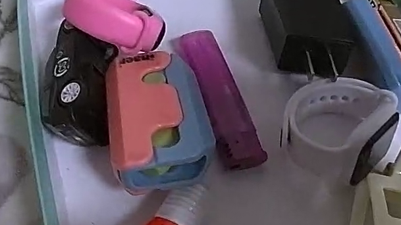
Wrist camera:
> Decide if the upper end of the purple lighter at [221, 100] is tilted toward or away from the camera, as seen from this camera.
Away from the camera.
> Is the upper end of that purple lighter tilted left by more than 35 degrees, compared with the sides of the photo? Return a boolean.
False
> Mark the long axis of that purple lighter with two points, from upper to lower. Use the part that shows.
[193, 30] and [247, 170]
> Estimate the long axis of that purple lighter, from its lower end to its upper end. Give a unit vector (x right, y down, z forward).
(-0.28, -0.83, 0.49)
